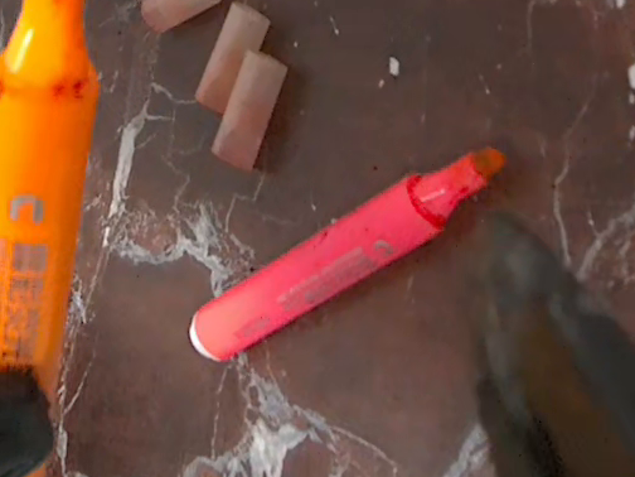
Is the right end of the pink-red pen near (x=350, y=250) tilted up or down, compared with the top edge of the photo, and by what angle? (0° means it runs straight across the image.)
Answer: 32° up.
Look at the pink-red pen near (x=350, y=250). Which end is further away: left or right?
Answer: The left end.
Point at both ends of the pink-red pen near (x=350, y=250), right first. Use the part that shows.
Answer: (x=502, y=154) and (x=194, y=347)
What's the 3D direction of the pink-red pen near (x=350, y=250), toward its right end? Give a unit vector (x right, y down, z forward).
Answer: [0.71, -0.41, -0.58]
